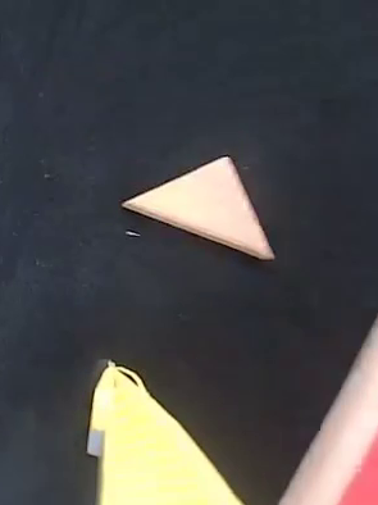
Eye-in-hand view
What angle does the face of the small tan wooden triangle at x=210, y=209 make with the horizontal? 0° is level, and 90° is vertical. 4°
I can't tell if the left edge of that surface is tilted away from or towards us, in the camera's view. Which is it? towards
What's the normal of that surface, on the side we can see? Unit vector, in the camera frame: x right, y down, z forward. x=0.28, y=-0.05, z=-0.96
